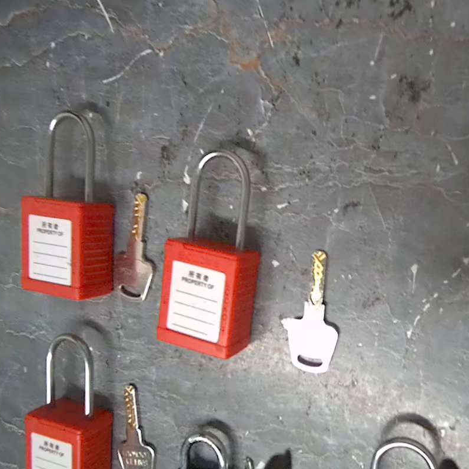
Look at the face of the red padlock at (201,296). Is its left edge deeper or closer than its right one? deeper
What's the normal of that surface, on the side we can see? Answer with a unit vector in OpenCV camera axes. (-0.53, 0.06, -0.85)
